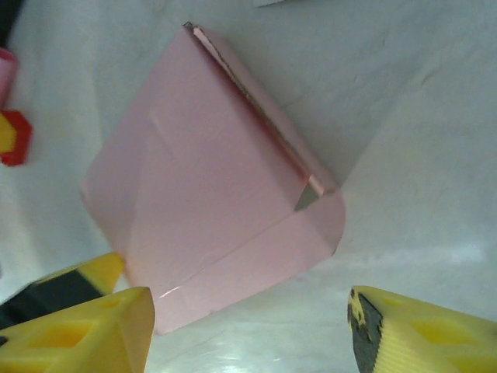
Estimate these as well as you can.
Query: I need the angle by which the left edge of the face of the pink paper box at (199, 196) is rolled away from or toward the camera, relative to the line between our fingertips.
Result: 36 deg away from the camera
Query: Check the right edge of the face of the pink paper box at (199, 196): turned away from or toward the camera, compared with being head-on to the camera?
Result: Toward the camera
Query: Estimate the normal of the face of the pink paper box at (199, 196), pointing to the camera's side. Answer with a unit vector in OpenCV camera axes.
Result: (-0.58, 0.16, -0.80)
